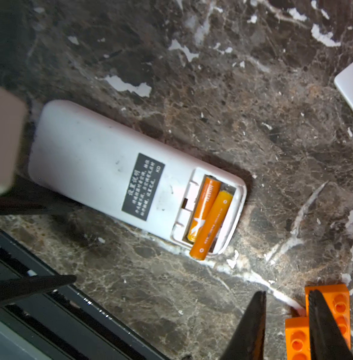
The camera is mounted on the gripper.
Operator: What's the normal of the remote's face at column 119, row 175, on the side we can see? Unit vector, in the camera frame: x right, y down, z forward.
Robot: [-0.47, 0.10, -0.88]
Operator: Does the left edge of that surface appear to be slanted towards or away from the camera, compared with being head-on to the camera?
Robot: Away.
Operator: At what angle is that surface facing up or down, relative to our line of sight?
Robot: Down by 7°.
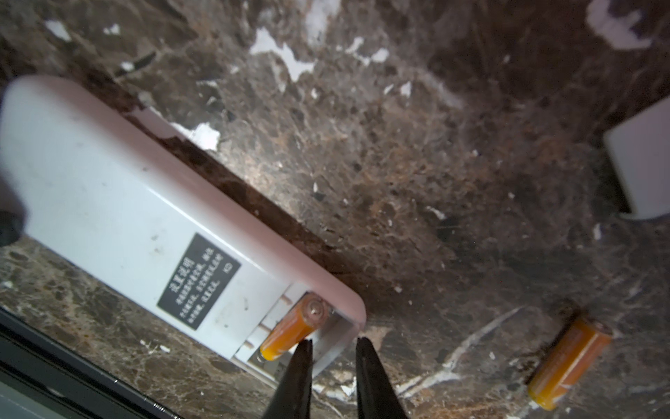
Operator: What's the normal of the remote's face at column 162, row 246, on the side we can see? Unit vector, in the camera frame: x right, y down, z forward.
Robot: [-0.05, 0.32, -0.95]
